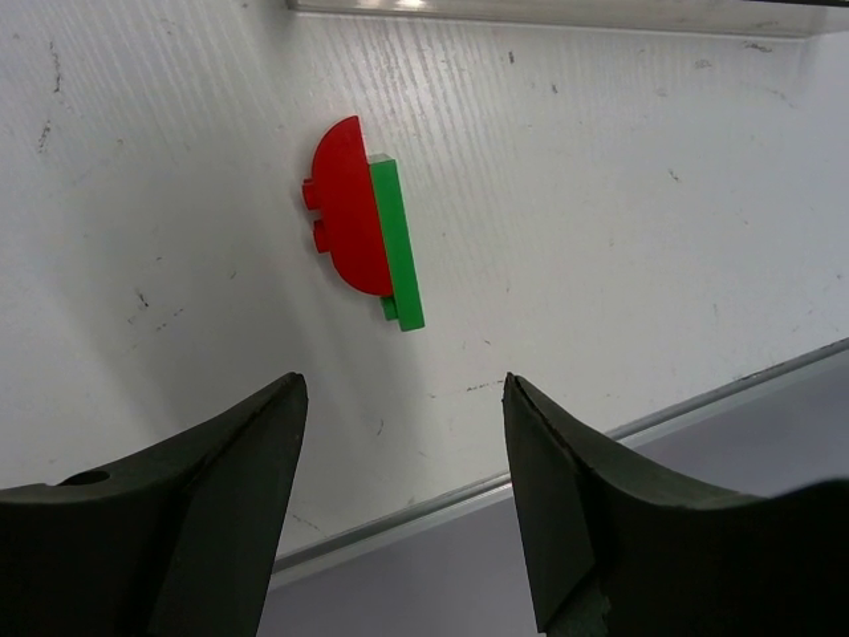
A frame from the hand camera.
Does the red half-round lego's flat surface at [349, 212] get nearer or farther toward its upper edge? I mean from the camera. nearer
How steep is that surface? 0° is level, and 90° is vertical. 3°
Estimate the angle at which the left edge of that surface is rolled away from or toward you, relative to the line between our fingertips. 8° toward
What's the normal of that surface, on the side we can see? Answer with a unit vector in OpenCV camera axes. x=0.14, y=0.38, z=-0.91
